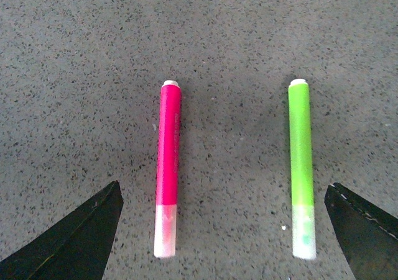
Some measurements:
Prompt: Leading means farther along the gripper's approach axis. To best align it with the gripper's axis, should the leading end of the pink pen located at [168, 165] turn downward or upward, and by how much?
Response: Turn it 46° downward.

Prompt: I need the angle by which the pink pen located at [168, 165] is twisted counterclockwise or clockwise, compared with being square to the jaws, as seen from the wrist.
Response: 0°.

